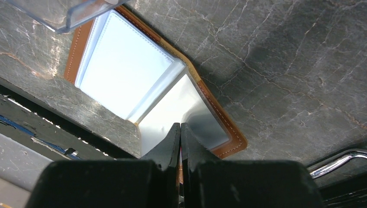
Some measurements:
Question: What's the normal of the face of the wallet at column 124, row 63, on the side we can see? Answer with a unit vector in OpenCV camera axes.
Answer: (-0.29, 0.59, -0.75)

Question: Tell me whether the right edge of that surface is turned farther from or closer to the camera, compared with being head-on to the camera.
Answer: Closer

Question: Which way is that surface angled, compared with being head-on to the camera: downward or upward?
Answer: Down

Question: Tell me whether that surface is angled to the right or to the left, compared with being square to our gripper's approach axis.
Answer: Left

